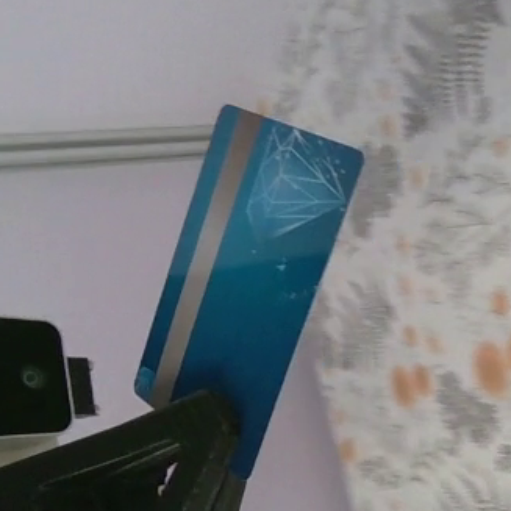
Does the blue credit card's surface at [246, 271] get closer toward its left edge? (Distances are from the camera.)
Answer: no
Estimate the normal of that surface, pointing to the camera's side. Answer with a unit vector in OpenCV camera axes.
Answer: (-0.53, -0.06, -0.85)
